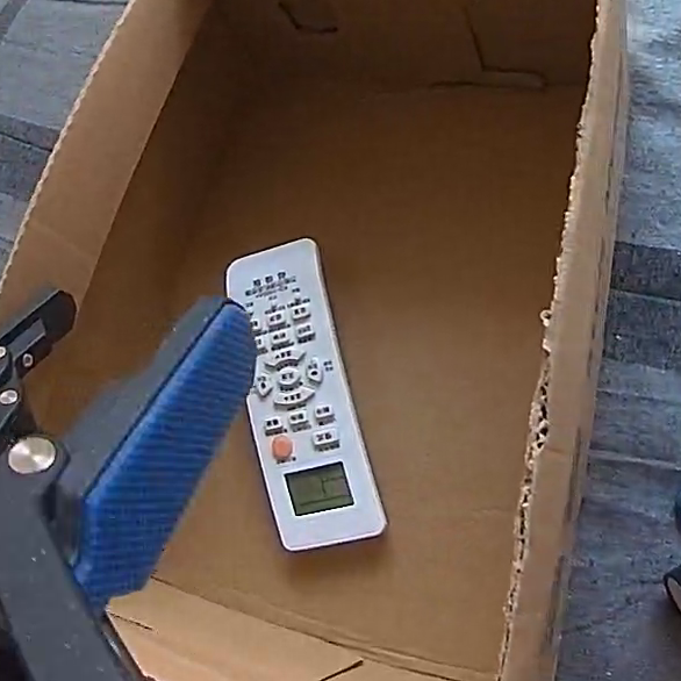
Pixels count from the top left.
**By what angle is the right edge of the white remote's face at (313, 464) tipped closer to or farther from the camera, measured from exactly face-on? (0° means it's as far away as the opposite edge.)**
Closer by 24 degrees

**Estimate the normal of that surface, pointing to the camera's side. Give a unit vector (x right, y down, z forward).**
(-0.36, -0.15, -0.92)

